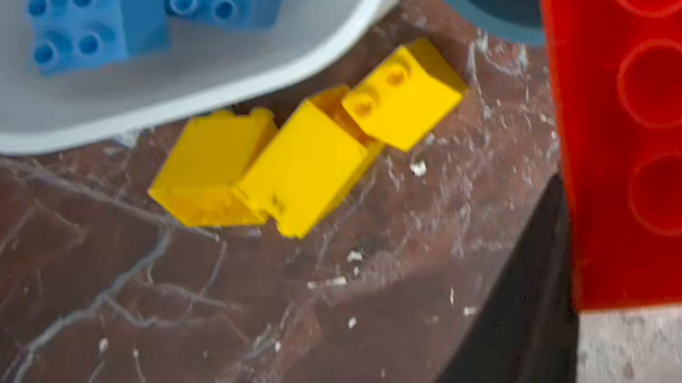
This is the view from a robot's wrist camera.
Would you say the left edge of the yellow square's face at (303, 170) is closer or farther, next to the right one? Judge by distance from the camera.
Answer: farther
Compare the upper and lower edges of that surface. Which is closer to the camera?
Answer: the upper edge
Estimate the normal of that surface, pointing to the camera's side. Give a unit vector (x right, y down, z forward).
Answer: (-0.37, 0.32, -0.87)
